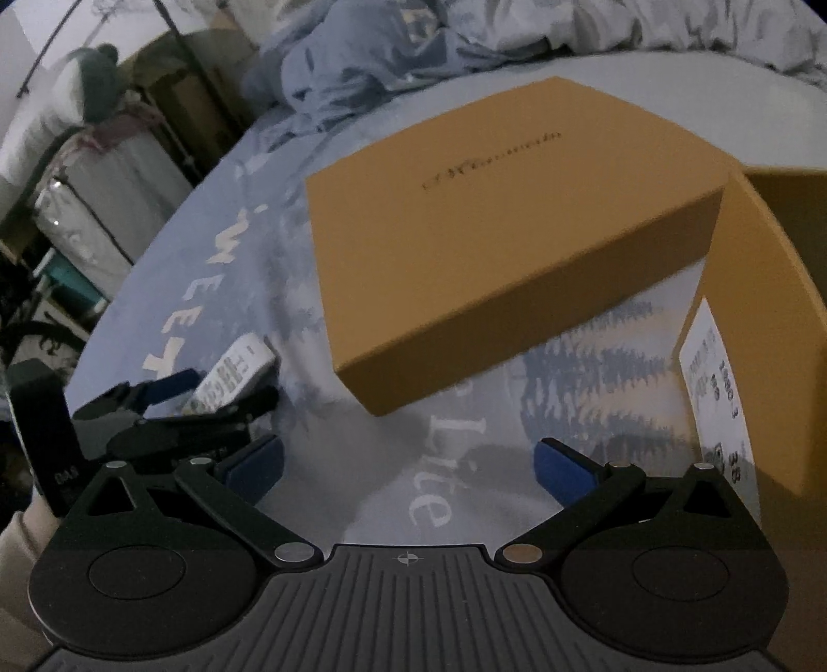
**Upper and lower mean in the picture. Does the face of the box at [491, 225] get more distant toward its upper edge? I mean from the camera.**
Yes

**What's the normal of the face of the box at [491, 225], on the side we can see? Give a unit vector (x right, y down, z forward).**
x=-0.33, y=-0.57, z=-0.75

